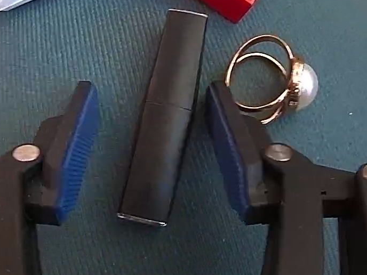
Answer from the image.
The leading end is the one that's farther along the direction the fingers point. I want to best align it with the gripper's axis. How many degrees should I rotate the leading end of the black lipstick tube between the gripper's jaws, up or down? Turn it 44 deg down
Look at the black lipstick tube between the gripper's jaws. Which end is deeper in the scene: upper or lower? Upper
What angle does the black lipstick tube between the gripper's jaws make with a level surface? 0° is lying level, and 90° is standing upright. 3 deg
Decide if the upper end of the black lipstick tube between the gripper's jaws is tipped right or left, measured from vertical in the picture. Right
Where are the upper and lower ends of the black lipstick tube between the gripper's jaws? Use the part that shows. (x=189, y=11) and (x=140, y=223)
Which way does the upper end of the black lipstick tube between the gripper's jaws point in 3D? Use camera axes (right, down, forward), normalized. [0.19, -0.97, 0.16]
